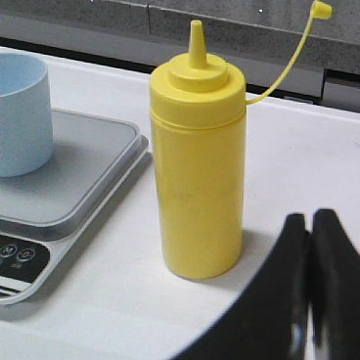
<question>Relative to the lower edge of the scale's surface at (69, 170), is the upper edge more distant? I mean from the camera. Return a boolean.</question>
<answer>true</answer>
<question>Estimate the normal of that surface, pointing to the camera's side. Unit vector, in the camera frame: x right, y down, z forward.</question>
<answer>(-0.05, -0.76, -0.65)</answer>
